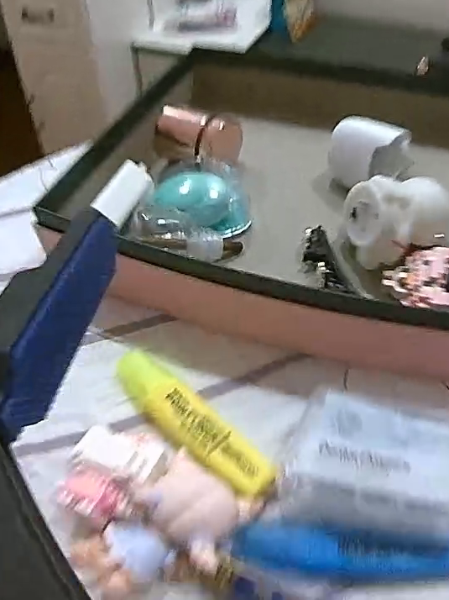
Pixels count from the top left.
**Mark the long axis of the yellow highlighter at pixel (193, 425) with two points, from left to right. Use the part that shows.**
(122, 357) and (268, 487)

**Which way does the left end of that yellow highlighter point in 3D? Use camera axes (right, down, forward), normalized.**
[-0.70, -0.55, 0.46]

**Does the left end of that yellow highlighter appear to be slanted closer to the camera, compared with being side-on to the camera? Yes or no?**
No.

